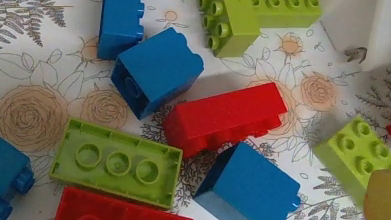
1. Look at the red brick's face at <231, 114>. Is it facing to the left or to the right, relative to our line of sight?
Right
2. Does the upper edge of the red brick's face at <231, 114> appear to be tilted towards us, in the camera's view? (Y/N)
N
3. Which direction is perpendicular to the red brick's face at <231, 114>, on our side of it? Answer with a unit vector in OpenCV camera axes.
[0.32, -0.31, -0.89]
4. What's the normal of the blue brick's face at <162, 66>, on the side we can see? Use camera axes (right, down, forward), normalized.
[0.32, -0.33, -0.89]
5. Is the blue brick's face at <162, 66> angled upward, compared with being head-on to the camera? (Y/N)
Y
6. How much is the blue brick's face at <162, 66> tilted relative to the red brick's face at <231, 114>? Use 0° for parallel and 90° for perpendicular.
1°
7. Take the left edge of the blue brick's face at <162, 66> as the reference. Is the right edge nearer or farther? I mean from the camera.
Farther
